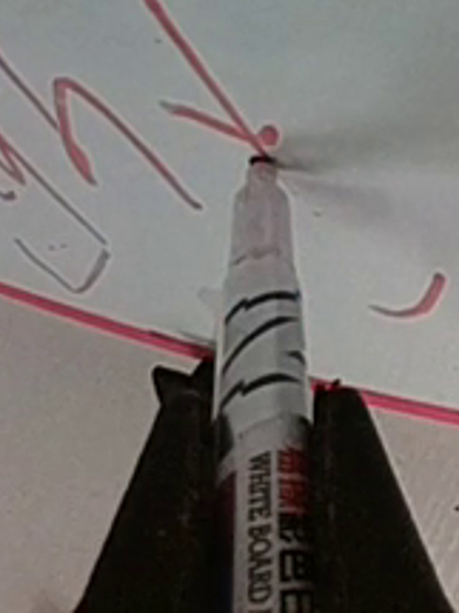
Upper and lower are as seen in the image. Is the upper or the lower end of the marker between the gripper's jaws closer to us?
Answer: lower
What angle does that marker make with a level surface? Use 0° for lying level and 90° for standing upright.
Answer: 42 deg
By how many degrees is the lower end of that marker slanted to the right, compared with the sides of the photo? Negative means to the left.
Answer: -1
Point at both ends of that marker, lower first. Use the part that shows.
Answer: <258, 612> and <264, 158>
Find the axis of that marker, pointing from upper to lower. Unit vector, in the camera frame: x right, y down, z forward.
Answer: [-0.04, 0.55, -0.83]
